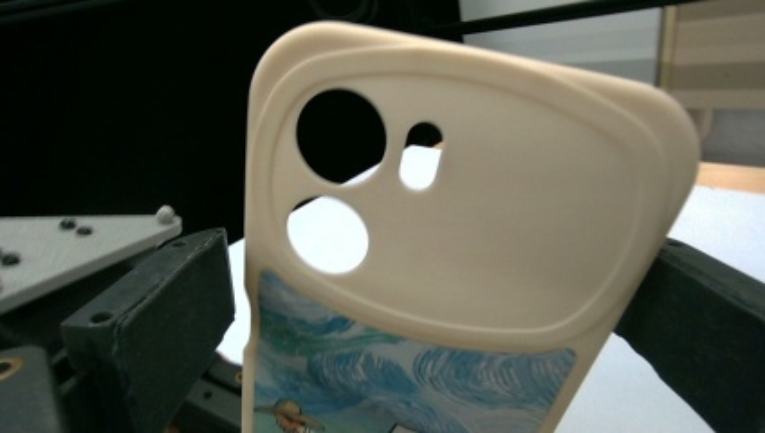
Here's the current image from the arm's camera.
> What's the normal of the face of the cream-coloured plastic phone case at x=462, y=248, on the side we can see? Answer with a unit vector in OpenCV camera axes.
[-0.16, 0.27, -0.95]
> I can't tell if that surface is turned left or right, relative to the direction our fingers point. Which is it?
left
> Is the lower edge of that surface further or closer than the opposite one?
further
